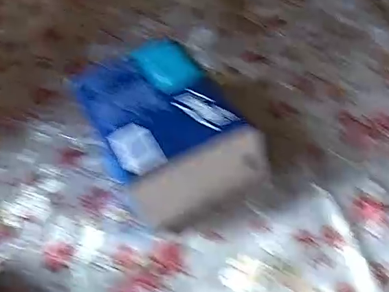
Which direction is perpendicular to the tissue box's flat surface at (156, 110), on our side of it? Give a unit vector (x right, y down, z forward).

x=-0.21, y=-0.71, z=-0.67

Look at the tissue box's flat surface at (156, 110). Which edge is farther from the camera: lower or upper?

Upper

